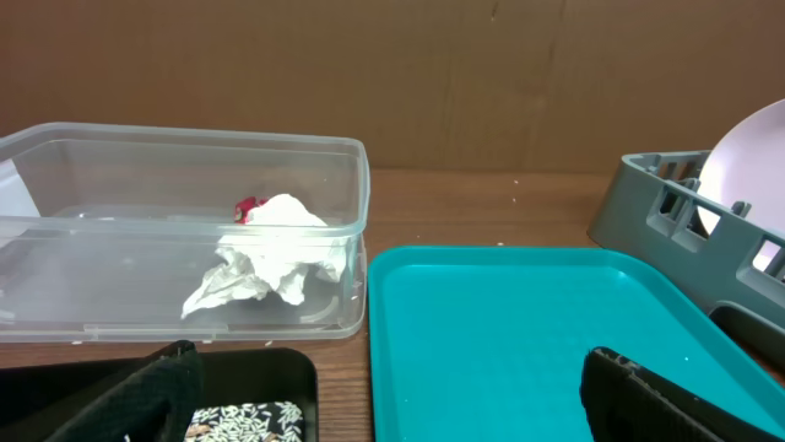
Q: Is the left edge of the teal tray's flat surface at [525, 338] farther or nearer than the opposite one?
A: Nearer.
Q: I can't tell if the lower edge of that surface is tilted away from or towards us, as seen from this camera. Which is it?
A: Towards.
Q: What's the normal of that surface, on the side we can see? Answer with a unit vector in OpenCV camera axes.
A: [0.08, -0.86, -0.51]
